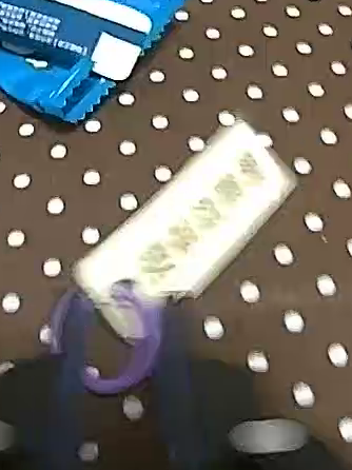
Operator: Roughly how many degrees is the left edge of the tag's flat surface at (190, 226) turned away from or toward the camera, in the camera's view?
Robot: 3 degrees toward
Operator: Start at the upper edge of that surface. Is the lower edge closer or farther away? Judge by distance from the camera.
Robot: closer
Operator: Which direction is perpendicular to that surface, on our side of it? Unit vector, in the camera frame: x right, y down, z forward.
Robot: (0.03, -0.50, -0.87)
